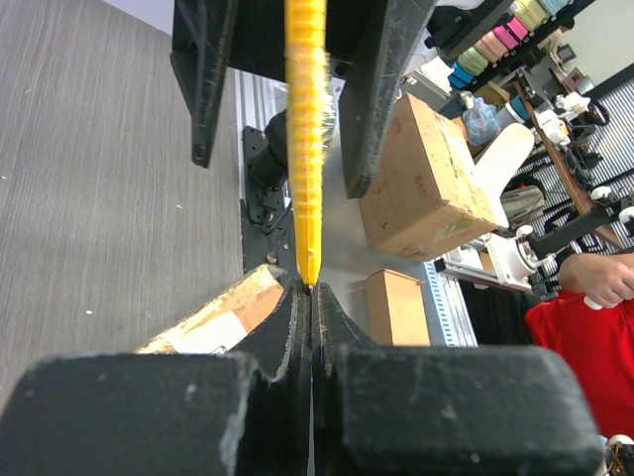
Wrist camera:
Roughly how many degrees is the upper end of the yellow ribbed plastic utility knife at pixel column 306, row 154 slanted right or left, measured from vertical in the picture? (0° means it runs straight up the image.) 1 deg left.
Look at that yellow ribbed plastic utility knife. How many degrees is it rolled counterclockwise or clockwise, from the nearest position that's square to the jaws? 1 deg counterclockwise.
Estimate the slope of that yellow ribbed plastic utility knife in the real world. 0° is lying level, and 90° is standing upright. 38 deg.
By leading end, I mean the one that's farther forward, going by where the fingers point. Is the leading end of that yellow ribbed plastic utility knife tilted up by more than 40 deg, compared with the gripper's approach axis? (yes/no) Yes.
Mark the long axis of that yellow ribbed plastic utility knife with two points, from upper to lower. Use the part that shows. column 304, row 0 and column 308, row 288
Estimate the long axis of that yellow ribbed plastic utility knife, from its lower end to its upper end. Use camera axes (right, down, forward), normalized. (-0.01, -0.95, -0.31)
